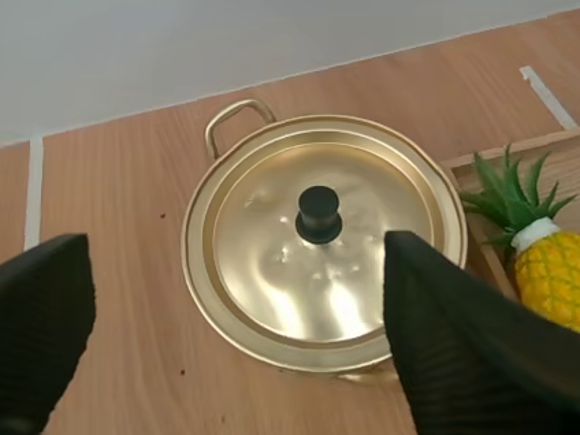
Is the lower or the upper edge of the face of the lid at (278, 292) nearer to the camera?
The lower edge
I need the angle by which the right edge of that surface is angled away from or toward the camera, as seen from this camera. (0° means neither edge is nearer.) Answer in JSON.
{"direction": "toward", "degrees": 5}
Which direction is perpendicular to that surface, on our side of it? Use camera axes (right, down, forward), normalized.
[-0.06, -0.47, -0.88]
